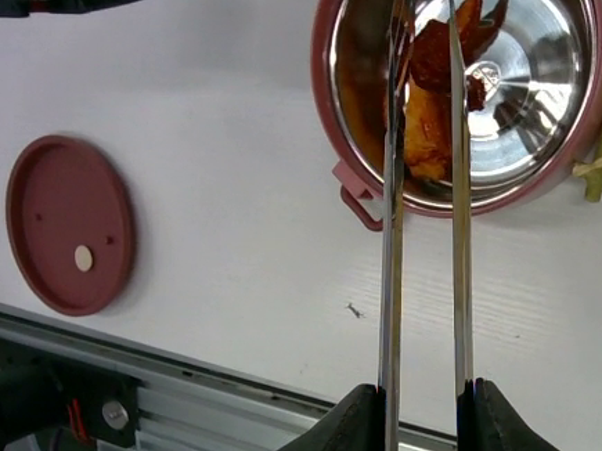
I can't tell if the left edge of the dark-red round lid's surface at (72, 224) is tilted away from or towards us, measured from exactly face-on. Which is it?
away from us
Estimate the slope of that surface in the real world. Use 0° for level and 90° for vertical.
3°
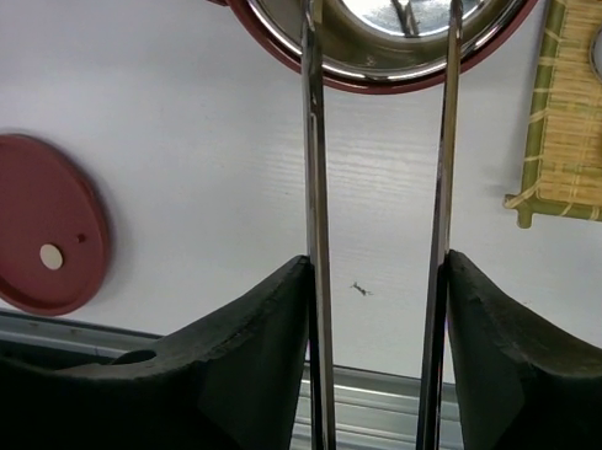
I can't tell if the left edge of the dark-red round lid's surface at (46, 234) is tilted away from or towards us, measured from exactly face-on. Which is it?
away from us
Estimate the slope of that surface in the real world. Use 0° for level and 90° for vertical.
4°
